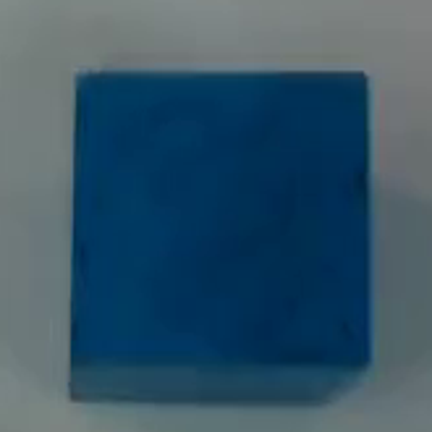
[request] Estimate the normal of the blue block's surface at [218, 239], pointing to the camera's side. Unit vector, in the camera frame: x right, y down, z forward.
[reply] [0.12, -0.25, -0.96]
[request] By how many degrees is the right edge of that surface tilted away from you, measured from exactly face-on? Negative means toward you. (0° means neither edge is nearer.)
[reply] 7
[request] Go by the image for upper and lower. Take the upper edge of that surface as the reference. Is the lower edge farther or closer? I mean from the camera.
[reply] closer
